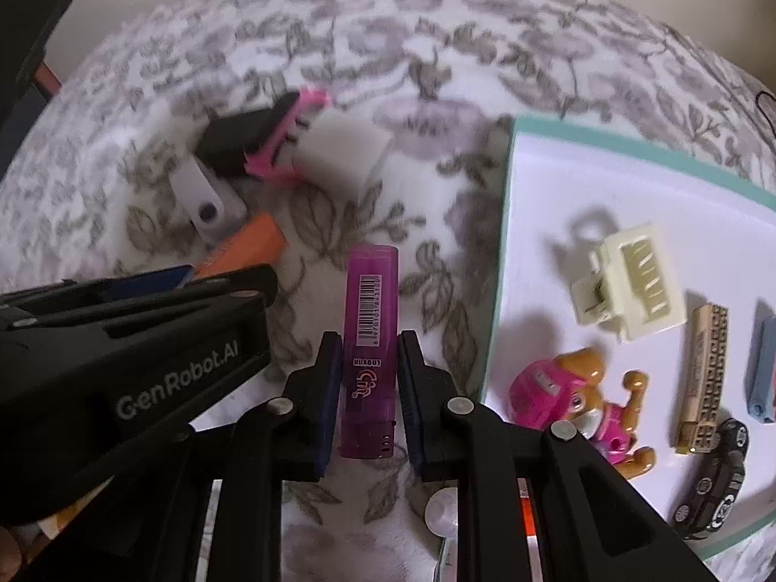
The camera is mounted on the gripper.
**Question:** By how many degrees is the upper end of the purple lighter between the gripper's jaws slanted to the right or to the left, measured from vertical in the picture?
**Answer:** Right by 1°.

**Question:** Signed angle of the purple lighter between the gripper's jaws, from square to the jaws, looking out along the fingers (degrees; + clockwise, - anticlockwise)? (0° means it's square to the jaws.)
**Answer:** 1

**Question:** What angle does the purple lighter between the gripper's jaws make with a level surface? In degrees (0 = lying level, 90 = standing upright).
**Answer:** 5°.

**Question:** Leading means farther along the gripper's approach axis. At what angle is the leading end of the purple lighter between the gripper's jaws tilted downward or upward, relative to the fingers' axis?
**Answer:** Up by 58°.

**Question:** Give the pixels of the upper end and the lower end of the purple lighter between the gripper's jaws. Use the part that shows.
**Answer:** (371, 244) and (367, 458)

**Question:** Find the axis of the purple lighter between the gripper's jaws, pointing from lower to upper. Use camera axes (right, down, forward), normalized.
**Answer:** [0.00, -0.98, 0.18]

